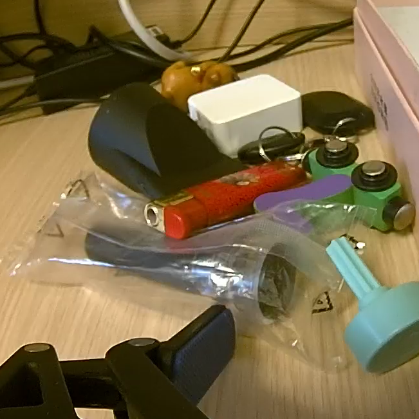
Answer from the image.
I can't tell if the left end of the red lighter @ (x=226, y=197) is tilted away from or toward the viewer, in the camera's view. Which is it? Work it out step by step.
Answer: Ends: left (x=150, y=231); right (x=303, y=164)
Axis, right to left (right, down, forward): (-0.78, 0.34, -0.53)
Result: toward the viewer
